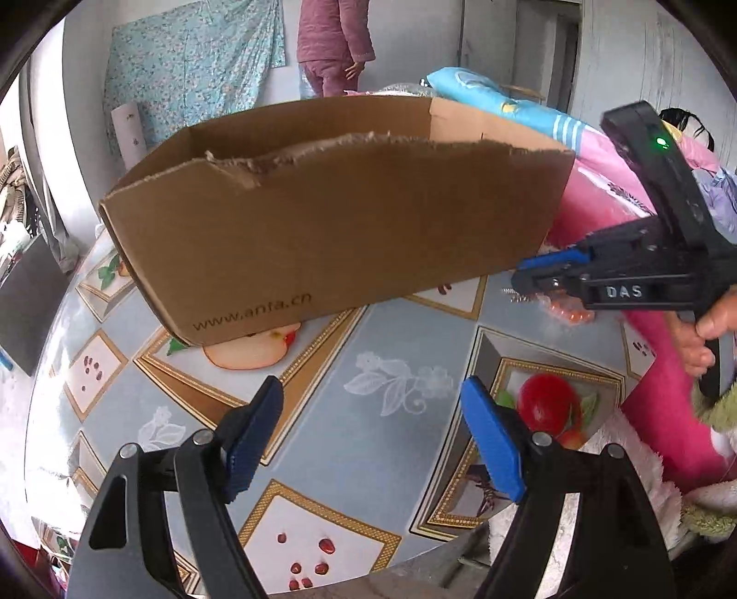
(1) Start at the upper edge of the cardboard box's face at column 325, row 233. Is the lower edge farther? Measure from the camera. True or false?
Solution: true
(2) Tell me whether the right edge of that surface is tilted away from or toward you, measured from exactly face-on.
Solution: away
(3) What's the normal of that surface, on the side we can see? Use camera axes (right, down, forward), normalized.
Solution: x=0.34, y=0.71, z=-0.62
